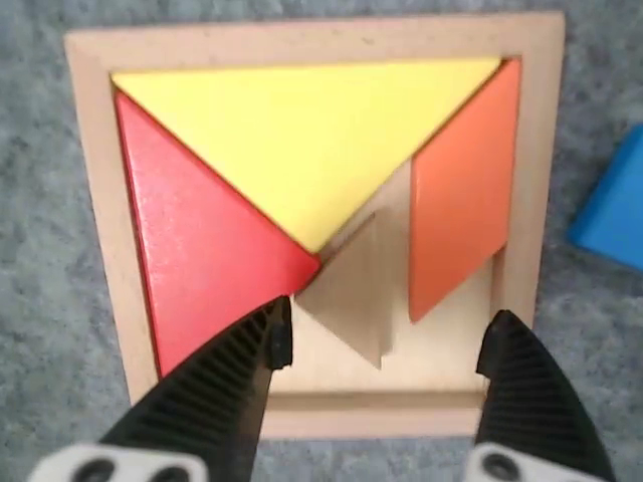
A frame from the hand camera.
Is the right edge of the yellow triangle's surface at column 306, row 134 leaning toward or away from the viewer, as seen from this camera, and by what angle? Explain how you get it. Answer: Normal (right, down, forward): (-0.05, 0.28, -0.96)
Result: 5 degrees toward
